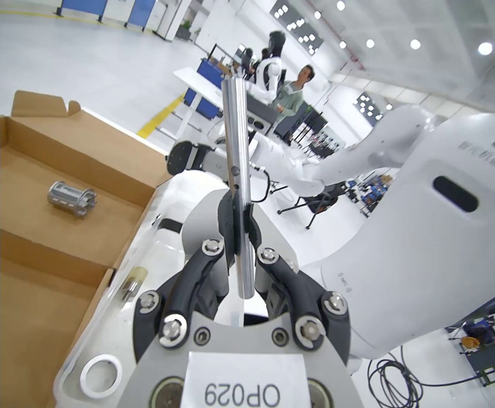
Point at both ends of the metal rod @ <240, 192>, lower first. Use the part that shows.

<247, 298> and <233, 78>

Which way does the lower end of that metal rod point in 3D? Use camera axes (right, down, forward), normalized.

x=0.05, y=0.98, z=0.21

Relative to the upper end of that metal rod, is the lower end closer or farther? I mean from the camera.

farther

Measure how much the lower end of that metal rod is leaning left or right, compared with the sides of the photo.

right by 3°

